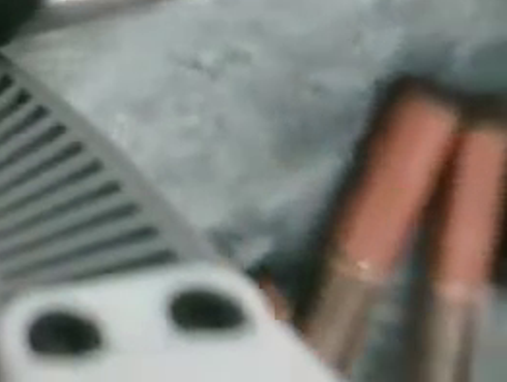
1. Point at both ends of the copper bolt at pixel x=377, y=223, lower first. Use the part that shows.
x=320, y=359 and x=432, y=90
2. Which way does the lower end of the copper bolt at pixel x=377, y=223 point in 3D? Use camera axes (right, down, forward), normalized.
x=-0.32, y=0.82, z=0.47
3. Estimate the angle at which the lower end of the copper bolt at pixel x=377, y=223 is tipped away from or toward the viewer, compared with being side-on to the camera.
27 deg away
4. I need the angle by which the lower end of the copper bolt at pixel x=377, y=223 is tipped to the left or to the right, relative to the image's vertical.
23 deg left
